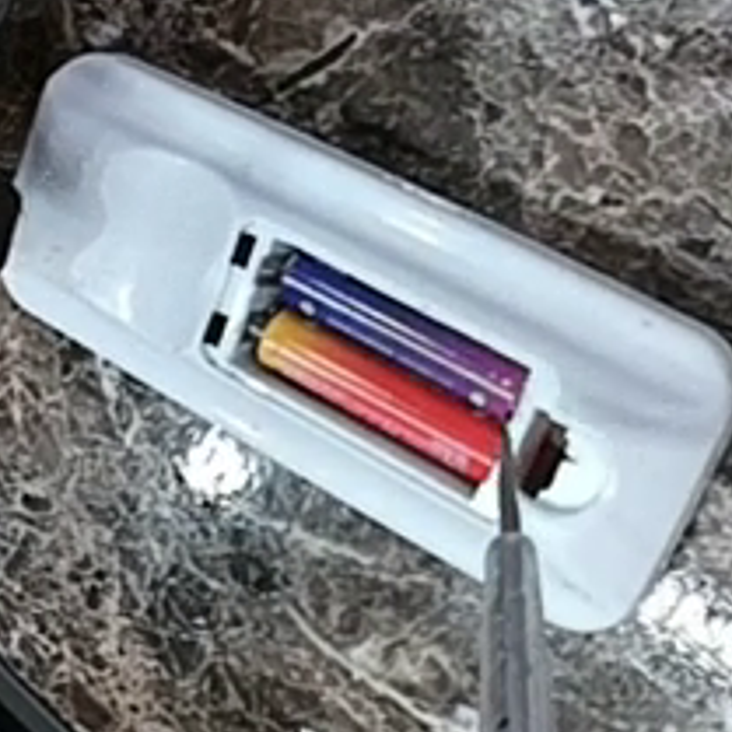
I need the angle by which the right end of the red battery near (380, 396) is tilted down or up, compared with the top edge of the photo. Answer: down by 28°
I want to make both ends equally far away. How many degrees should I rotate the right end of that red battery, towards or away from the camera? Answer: turn it away from the camera by 22°
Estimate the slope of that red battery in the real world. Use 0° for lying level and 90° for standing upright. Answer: 1°
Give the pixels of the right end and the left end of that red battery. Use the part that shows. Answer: (498, 460) and (263, 332)
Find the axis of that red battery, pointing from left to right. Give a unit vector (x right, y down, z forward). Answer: [0.81, 0.43, -0.39]
